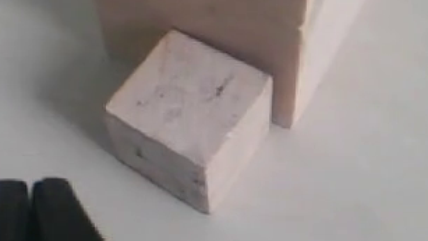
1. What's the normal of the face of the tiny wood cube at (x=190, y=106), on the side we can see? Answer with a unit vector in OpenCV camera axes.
x=-0.03, y=-0.48, z=-0.88
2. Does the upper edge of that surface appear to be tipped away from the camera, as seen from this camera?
Yes
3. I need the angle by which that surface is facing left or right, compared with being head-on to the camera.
Left by 4°
